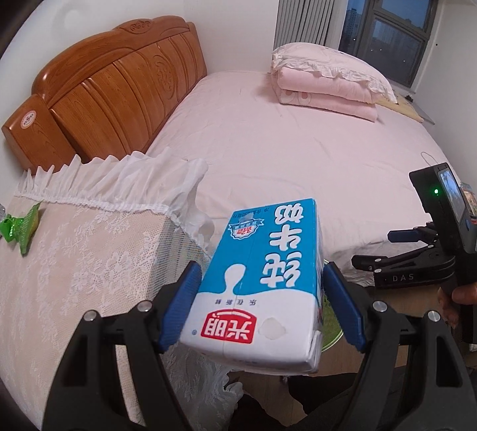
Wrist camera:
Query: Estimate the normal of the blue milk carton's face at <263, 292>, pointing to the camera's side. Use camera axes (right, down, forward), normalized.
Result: [-0.38, -0.74, -0.55]
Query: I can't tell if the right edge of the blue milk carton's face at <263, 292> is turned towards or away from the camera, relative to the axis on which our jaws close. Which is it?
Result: towards
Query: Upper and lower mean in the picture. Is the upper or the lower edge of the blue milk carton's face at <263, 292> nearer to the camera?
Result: lower
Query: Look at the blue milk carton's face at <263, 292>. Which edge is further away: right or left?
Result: left
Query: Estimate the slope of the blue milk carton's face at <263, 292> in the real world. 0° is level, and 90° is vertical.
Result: 29 degrees
